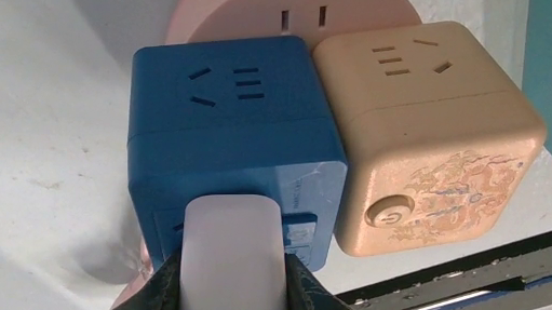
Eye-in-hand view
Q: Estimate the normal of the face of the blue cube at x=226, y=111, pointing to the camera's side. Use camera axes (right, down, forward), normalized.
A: x=0.04, y=-0.63, z=-0.78
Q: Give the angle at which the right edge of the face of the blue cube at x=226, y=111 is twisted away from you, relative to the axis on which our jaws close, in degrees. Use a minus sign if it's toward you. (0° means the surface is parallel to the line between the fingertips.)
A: -1
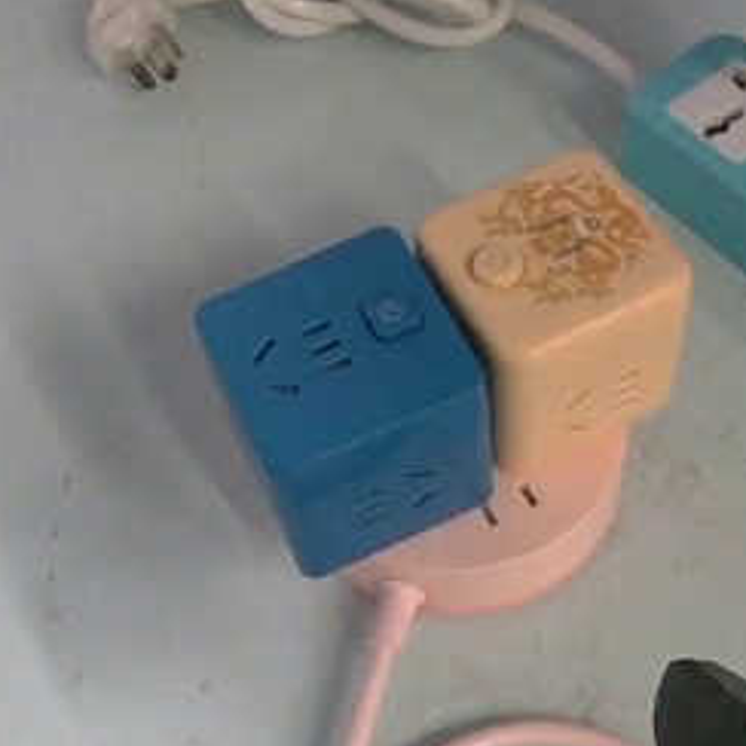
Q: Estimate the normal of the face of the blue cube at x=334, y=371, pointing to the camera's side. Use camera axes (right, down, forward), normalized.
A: x=-0.11, y=-0.55, z=-0.83
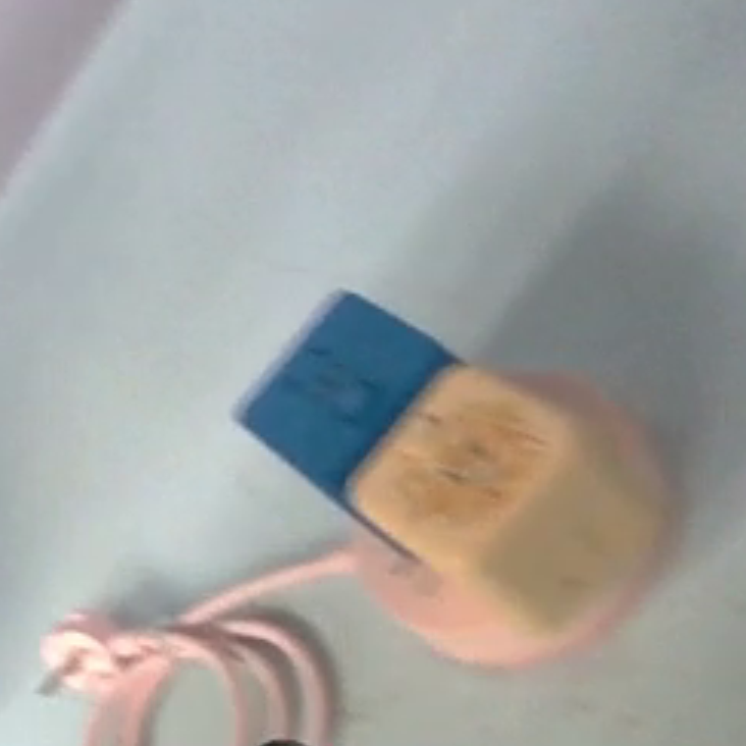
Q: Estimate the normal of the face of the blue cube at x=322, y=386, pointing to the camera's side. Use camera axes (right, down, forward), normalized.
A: x=-0.55, y=-0.49, z=-0.68
